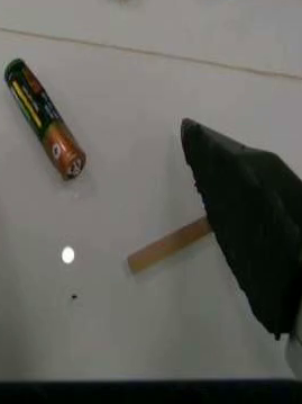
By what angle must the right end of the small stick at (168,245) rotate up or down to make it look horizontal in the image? turn it 29° down
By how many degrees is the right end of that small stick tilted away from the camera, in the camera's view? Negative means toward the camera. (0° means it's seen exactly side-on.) 21
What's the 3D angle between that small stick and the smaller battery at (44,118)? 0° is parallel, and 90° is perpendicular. 79°
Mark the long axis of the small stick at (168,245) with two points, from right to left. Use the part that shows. (208,223) and (129,266)
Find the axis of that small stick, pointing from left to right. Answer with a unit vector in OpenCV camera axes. x=0.86, y=-0.37, z=0.35
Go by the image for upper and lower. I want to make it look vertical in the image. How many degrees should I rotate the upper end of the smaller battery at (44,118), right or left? turn it 31° right
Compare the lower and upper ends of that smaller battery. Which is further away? upper
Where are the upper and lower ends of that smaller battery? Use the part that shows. (10,62) and (78,174)
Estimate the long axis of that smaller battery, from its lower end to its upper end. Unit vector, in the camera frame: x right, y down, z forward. x=-0.64, y=-0.72, z=0.26
